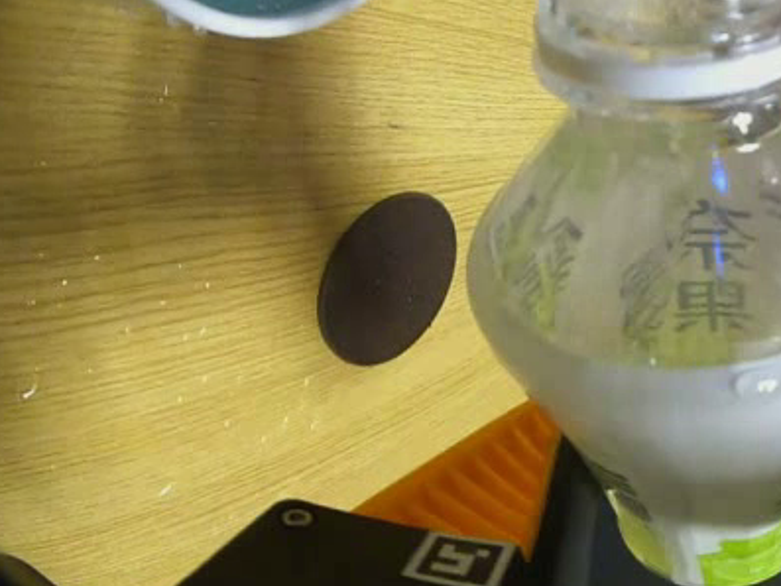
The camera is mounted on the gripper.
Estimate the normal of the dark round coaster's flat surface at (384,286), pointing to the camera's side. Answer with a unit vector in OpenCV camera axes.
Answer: x=0.74, y=0.38, z=-0.55
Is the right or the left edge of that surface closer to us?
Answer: Left.
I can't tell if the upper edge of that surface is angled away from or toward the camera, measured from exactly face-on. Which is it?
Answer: Toward.
